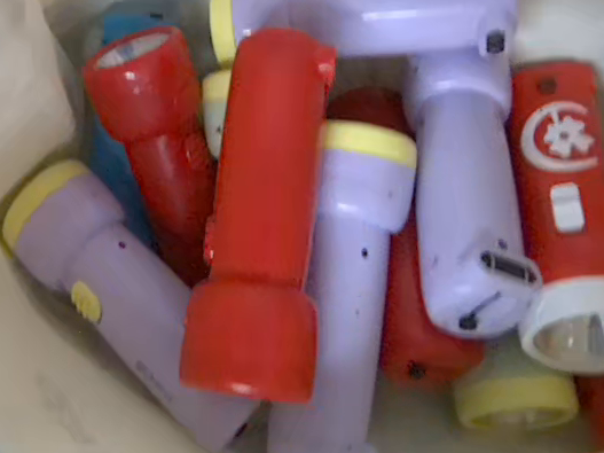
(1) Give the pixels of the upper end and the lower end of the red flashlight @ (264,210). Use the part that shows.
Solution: (285,29) and (244,397)
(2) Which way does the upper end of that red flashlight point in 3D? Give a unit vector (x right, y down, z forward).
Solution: [0.11, -0.96, 0.25]
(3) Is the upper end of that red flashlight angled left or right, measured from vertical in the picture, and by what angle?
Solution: Right by 6°
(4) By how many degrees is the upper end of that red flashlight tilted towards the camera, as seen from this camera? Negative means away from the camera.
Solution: -16
